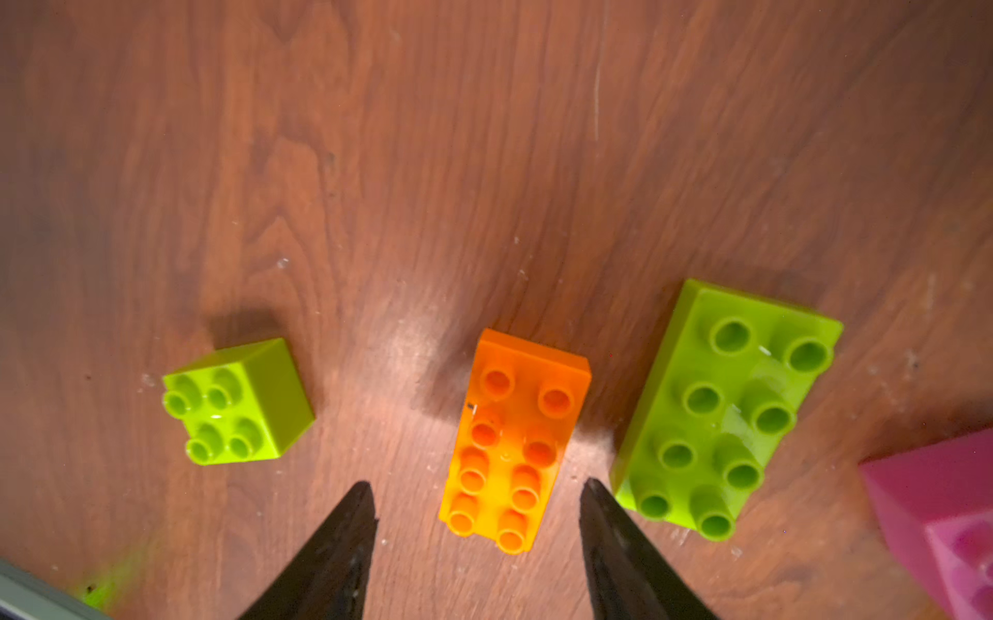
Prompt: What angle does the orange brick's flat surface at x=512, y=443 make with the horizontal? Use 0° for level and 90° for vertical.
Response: 3°

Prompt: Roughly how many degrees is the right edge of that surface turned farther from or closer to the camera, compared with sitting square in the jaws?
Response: closer to the camera by 7°

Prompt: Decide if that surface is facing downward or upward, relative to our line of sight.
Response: downward

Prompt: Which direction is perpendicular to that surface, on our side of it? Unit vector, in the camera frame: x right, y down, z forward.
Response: (-0.09, 0.28, -0.96)

